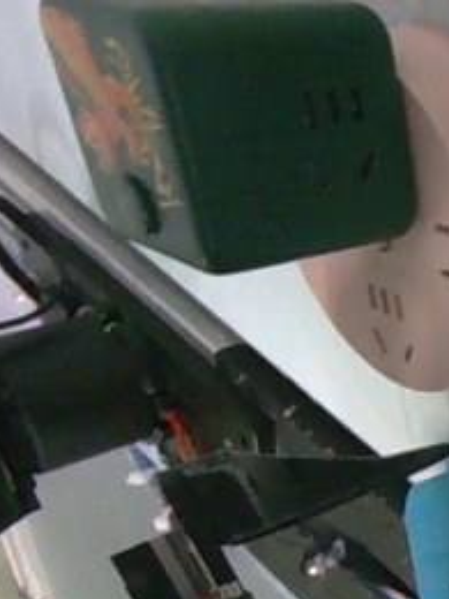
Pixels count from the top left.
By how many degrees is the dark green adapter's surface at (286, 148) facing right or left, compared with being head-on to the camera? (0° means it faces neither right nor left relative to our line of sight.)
Right by 28 degrees
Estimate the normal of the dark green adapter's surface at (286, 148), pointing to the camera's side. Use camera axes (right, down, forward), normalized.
x=0.42, y=0.21, z=-0.88
